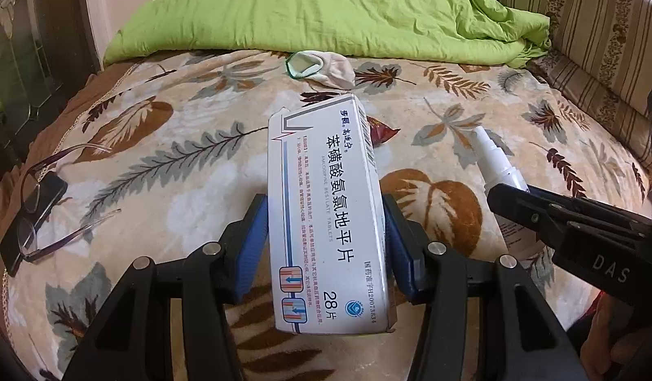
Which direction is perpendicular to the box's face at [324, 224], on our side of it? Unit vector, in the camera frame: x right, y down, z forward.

(-0.37, -0.30, -0.88)

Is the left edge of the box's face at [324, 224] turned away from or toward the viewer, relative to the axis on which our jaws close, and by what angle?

Away from the viewer by 23°

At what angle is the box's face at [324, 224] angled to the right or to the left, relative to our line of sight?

To the left by 22°

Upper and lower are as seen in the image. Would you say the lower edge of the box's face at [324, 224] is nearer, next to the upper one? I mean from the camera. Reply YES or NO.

YES

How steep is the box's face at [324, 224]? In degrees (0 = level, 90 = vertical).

32°

